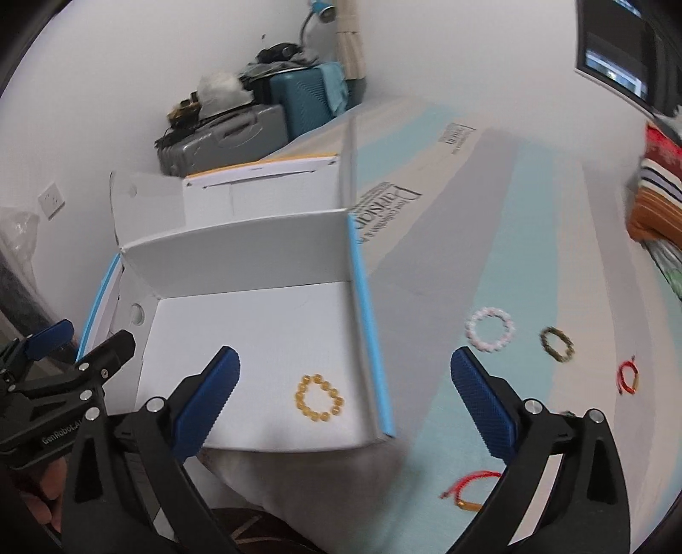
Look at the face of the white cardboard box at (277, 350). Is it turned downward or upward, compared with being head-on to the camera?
upward
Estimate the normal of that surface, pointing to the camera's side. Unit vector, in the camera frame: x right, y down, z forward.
x=-0.06, y=-0.64, z=-0.77
